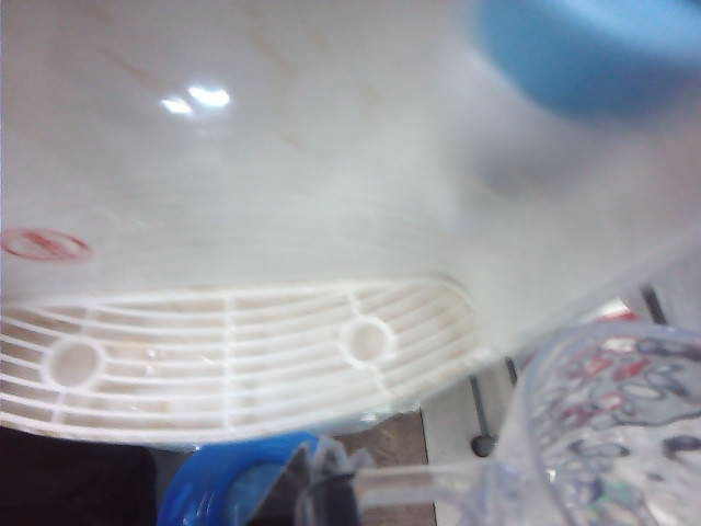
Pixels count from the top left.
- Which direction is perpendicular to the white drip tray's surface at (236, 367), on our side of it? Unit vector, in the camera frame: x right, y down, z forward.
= [0.11, -0.32, -0.94]
